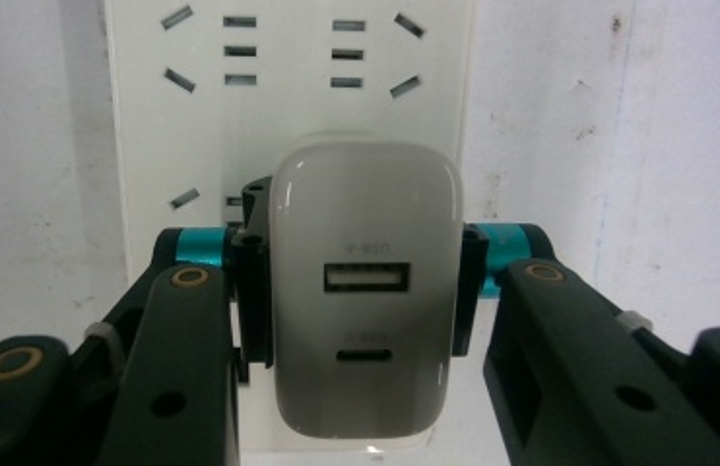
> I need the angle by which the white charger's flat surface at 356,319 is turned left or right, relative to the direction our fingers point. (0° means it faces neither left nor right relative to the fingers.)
2° left
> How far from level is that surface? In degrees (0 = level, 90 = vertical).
4°
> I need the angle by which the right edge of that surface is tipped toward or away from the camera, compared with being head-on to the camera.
5° away
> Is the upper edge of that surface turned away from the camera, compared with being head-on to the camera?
No
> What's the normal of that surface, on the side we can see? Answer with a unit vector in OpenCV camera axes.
(0.10, 0.19, -0.98)
